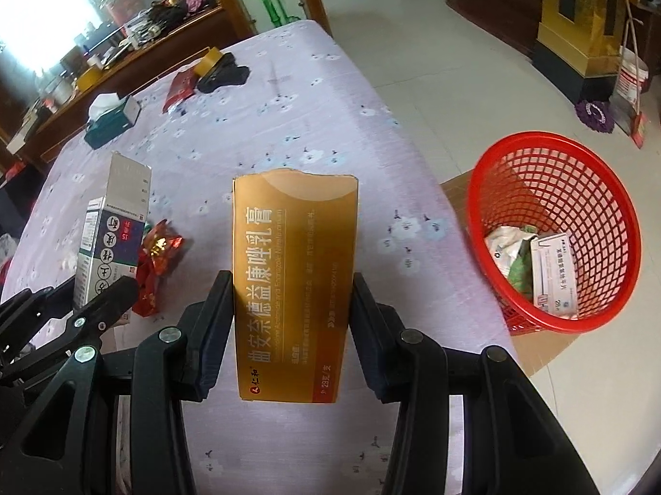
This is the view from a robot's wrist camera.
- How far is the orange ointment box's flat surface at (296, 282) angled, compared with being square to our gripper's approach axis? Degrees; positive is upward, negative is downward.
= 9
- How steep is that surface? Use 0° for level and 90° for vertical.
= 44°.
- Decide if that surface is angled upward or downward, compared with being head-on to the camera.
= Down.
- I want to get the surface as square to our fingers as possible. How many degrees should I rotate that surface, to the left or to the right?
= Turn it right by 7°.
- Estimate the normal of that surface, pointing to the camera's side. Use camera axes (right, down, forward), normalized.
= x=0.02, y=0.26, z=-0.97
